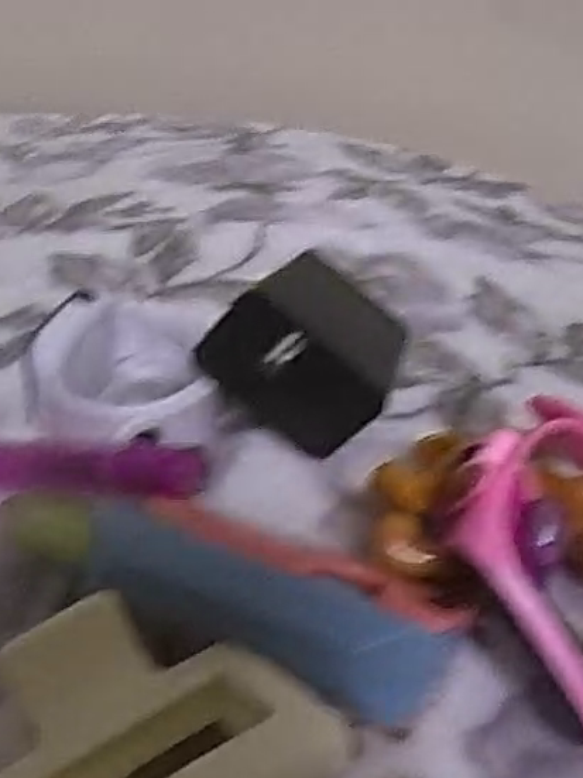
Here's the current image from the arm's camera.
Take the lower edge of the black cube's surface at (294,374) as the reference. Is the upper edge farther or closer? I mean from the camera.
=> closer
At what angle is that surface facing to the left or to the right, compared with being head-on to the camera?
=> left by 16 degrees
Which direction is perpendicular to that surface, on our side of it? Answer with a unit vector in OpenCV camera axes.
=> x=-0.27, y=0.37, z=-0.89
